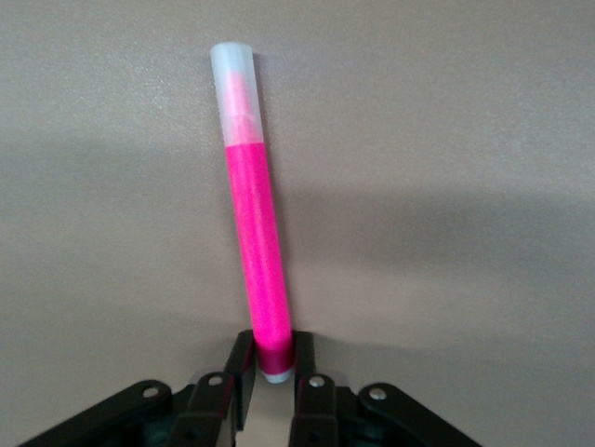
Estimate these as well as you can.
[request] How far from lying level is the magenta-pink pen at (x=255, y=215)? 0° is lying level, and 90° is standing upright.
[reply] 1 degree
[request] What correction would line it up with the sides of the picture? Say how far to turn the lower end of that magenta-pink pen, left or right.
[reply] Turn it left by 8 degrees
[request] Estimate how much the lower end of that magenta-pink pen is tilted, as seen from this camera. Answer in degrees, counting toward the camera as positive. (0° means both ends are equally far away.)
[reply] -8
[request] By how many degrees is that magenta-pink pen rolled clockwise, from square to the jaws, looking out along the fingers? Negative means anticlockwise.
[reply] -6
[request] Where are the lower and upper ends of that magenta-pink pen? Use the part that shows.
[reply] (x=279, y=382) and (x=231, y=41)
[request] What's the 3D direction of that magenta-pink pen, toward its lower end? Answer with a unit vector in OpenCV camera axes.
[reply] x=0.12, y=0.98, z=0.15
